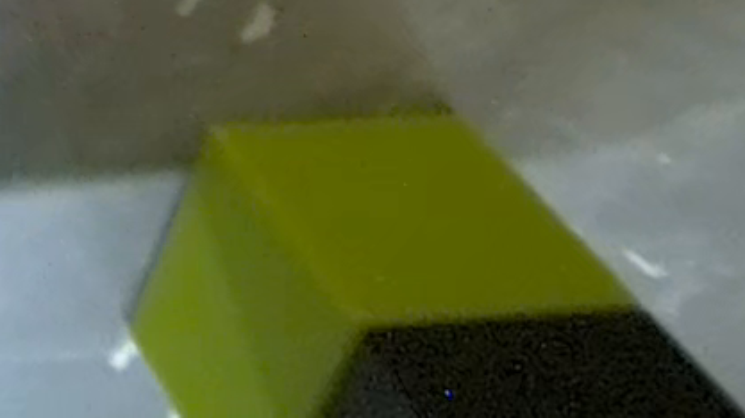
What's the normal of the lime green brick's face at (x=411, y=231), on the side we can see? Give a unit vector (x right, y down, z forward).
x=0.39, y=-0.64, z=-0.67

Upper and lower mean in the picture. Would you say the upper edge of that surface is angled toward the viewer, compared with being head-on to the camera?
No

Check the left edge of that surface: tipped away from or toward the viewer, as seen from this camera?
Toward

